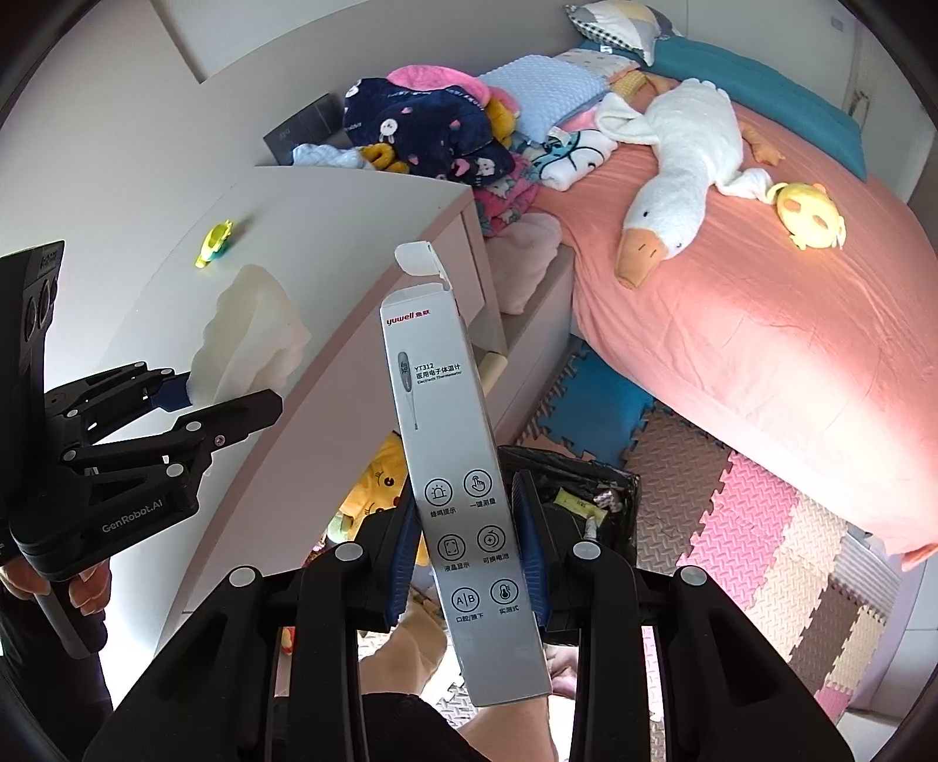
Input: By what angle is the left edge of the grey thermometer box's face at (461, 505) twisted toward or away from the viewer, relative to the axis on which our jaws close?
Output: 2° away from the viewer
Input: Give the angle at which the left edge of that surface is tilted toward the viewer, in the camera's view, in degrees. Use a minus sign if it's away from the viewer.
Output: -3
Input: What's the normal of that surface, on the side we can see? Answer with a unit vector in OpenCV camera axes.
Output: x=-0.03, y=-0.31, z=-0.95
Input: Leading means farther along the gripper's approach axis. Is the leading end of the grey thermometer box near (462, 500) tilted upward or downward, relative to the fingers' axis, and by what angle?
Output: 59° upward
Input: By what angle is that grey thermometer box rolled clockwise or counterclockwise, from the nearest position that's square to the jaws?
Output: 15° counterclockwise
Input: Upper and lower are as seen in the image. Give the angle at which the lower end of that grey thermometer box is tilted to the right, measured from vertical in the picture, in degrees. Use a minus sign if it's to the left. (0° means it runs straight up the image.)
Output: 13
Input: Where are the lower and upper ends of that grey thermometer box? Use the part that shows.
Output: (516, 709) and (415, 285)
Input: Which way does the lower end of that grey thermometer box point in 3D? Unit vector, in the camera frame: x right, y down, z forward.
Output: x=0.23, y=0.92, z=-0.31
